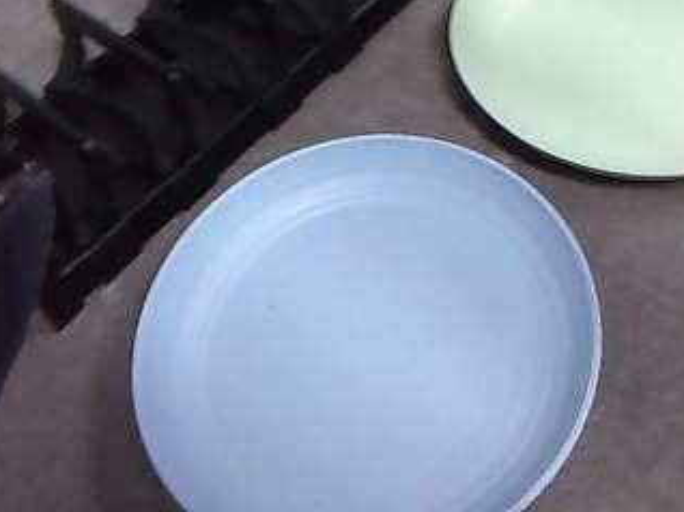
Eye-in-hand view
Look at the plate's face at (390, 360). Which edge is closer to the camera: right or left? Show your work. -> Normal (right, down, forward): [-0.18, -0.50, -0.85]
Result: Right.
